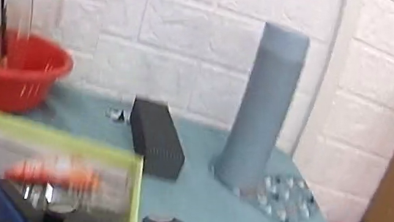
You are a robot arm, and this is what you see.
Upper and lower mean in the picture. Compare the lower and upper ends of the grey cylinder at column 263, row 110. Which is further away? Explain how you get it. Ends: lower column 232, row 189; upper column 287, row 28
Axis, upper to lower (right, down, forward): x=-0.31, y=0.91, z=0.29
Result: Lower
